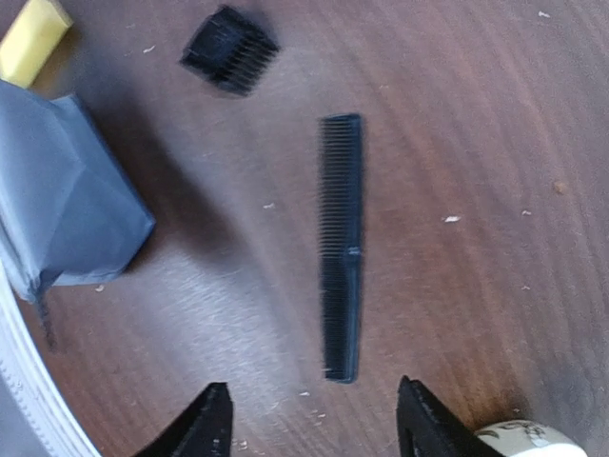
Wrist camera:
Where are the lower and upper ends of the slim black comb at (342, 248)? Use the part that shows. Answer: (339, 383) and (341, 113)
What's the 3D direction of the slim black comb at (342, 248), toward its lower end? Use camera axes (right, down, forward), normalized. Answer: x=0.00, y=1.00, z=0.07
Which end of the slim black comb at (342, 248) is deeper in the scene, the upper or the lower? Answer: The lower end
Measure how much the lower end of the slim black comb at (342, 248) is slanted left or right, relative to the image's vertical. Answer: 1 degree left
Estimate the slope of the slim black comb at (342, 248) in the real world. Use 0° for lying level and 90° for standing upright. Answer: 0 degrees
